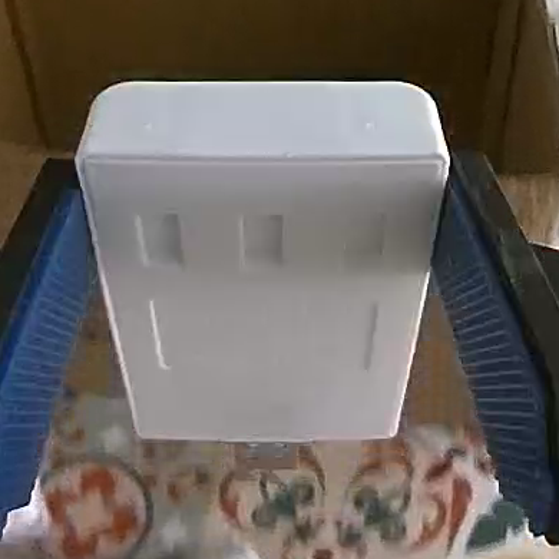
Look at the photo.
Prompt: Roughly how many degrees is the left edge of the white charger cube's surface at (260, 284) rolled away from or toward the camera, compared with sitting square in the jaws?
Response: 1 degree away

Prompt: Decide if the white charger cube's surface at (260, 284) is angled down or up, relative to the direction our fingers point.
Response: Down

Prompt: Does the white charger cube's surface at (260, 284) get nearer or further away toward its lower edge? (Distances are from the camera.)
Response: Further away

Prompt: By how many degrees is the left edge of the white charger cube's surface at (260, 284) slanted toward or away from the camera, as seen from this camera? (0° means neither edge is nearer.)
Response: 1 degree away

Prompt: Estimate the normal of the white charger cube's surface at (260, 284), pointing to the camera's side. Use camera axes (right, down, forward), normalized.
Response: (0.01, 0.76, -0.64)

